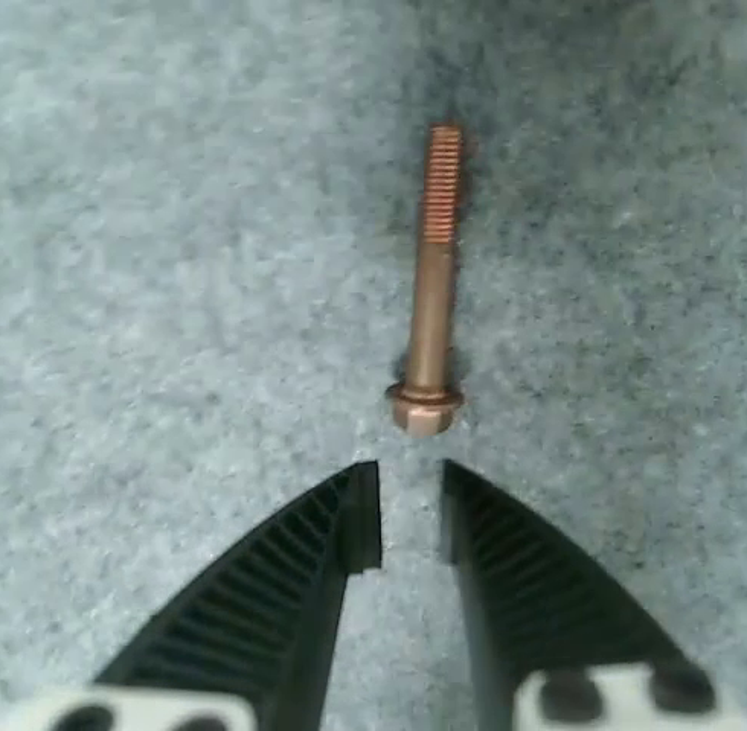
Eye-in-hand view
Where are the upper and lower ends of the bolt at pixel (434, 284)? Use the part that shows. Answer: (447, 124) and (422, 435)
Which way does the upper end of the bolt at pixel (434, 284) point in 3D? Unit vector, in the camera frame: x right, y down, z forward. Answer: (0.06, -0.97, -0.25)
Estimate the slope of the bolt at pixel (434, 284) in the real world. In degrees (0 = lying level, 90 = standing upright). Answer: 5°.
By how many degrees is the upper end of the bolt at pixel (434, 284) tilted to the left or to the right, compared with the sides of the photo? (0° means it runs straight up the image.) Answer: To the right by 5°.
